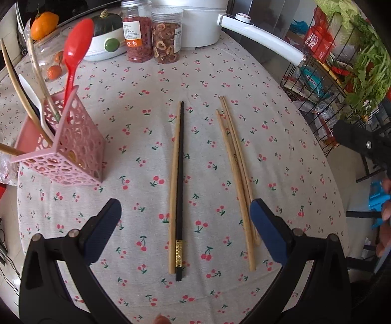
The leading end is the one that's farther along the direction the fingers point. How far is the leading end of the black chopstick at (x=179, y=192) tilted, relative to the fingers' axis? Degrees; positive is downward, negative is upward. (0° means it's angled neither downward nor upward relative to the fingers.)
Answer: -50
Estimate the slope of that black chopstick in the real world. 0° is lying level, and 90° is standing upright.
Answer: 1 deg
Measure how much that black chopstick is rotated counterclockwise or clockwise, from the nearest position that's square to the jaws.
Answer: CW by 1 deg
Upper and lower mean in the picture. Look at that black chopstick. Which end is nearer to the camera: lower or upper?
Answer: Lower
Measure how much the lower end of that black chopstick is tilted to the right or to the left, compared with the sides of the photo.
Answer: Left by 1 deg
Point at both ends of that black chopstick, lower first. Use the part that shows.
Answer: (x=178, y=281) and (x=182, y=101)
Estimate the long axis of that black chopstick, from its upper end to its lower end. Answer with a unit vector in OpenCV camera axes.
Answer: [0.01, 0.92, -0.39]
